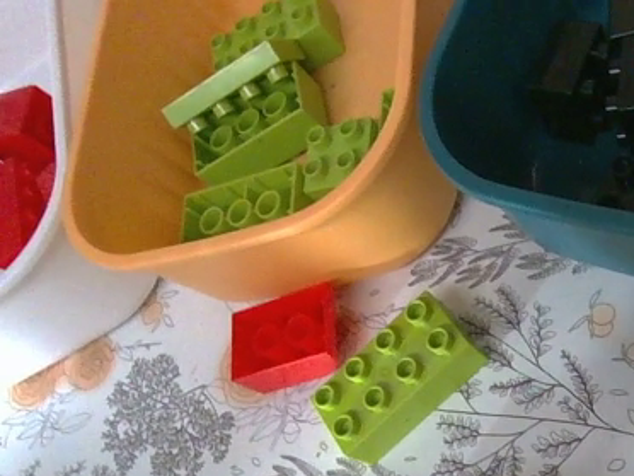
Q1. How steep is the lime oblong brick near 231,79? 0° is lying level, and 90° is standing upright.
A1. 1°.

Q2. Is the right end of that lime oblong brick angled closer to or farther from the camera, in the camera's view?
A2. Closer.

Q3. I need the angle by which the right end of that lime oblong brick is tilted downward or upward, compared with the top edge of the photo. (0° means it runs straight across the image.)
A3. 33° up.

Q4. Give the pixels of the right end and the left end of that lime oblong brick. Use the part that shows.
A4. 294,38 and 167,120

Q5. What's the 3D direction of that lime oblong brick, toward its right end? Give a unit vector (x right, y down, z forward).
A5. (0.79, -0.48, -0.39)

